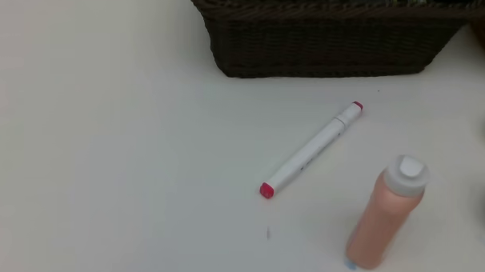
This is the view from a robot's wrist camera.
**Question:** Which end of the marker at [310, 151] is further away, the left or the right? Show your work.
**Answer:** Ends: right [361, 104]; left [262, 195]
Axis, left to right (right, down, forward): [0.68, -0.57, 0.47]
Result: The right end.

